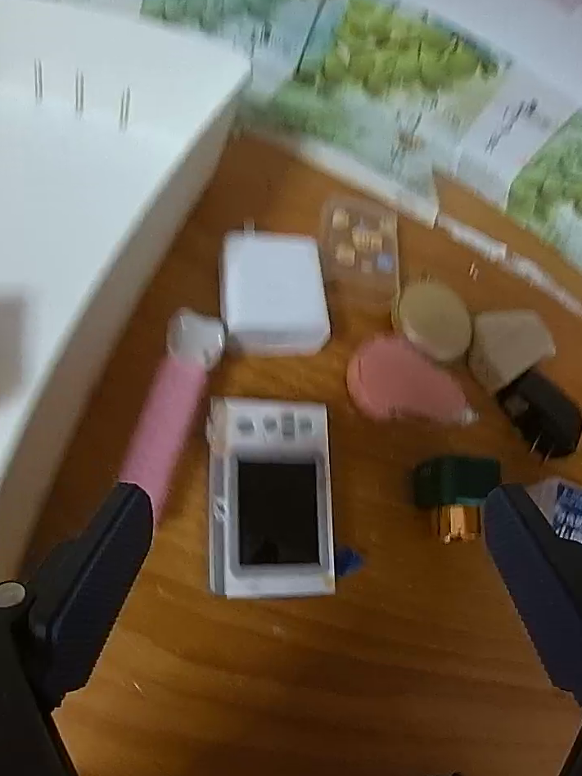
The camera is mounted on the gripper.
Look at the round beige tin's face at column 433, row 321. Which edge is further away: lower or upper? Upper
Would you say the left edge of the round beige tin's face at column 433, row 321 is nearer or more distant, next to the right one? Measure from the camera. Nearer
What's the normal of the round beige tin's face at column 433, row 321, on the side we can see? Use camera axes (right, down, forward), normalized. (0.24, -0.33, -0.91)
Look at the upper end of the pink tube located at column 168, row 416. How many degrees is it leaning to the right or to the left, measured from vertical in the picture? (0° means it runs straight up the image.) Right by 20 degrees
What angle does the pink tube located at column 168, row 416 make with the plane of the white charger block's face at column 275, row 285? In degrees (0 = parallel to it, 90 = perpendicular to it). 1 degree
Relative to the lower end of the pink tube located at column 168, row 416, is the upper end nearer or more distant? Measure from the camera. More distant
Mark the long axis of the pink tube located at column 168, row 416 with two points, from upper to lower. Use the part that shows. column 207, row 315 and column 133, row 518
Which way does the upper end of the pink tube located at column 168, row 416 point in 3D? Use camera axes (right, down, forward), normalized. (0.27, -0.90, 0.34)
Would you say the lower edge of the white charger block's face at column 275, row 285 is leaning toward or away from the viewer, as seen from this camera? Toward
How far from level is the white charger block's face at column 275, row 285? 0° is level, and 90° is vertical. 2 degrees
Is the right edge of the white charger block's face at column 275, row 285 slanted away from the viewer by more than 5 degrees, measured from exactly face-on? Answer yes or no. Yes
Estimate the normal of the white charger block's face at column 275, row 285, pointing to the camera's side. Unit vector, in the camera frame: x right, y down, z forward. (0.25, -0.30, -0.92)
